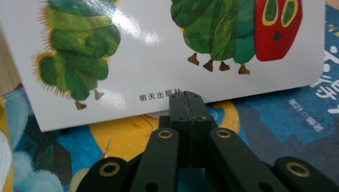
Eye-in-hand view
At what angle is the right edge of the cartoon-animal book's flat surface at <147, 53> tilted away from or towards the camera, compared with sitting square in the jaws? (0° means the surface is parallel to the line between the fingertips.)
2 degrees away from the camera.
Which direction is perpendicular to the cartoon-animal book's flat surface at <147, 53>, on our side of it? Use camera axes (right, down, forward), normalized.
(0.04, 0.17, -0.98)
